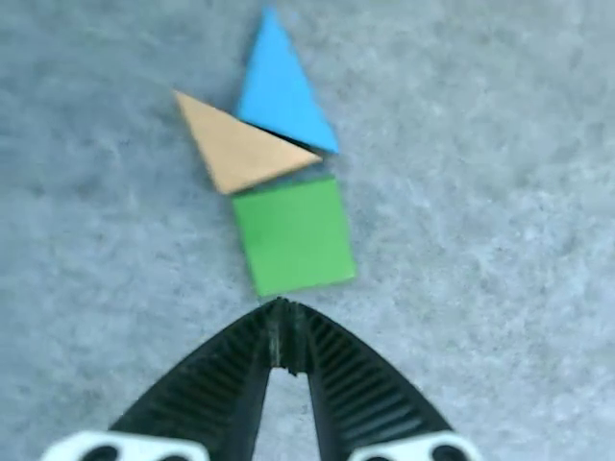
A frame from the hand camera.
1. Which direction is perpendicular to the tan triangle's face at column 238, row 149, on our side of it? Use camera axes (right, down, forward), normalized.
[0.01, 0.27, -0.96]
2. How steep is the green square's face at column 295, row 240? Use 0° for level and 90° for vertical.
0°.
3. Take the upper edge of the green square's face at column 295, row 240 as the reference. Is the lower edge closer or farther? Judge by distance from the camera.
Farther.
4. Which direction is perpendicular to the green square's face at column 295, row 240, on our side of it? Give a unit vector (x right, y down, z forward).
[0.02, 0.25, -0.97]
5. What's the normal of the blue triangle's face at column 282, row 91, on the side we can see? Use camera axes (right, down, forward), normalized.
[0.04, 0.25, -0.97]
